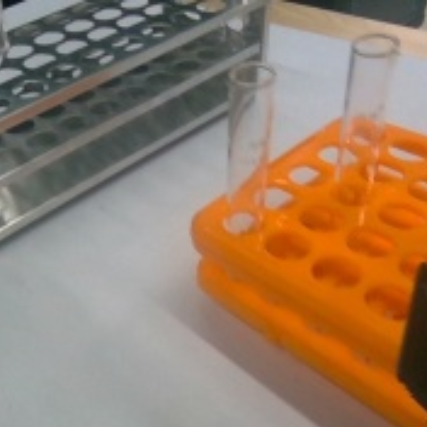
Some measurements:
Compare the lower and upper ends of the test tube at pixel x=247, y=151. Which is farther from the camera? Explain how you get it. Ends: upper x=254, y=61; lower x=242, y=234
Axis, lower to upper (right, down, forward): x=0.01, y=-0.78, z=-0.63
Result: The lower end
